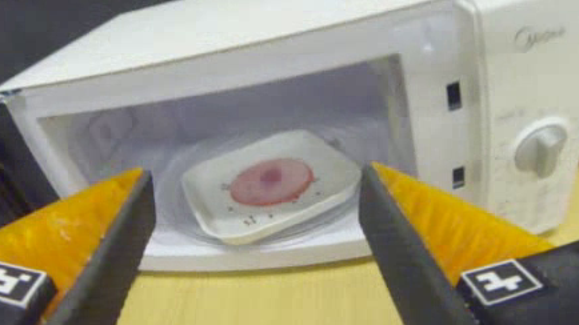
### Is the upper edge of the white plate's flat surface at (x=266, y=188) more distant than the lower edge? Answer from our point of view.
yes

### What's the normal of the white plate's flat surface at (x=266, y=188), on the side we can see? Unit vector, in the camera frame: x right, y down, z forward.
(-0.24, -0.73, -0.64)

